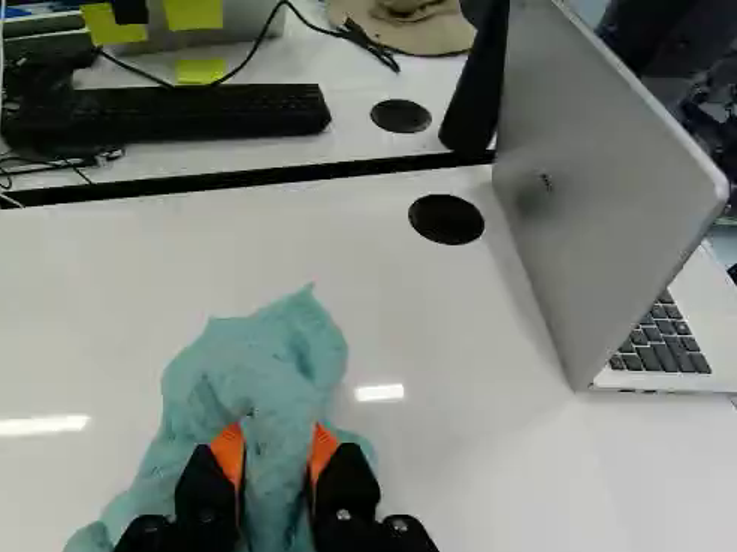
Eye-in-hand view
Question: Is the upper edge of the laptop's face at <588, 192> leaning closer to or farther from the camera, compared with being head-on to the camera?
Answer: Closer.

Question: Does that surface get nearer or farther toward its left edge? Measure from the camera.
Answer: Farther.

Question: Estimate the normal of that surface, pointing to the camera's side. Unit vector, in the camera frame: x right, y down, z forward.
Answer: (-0.98, 0.21, 0.05)

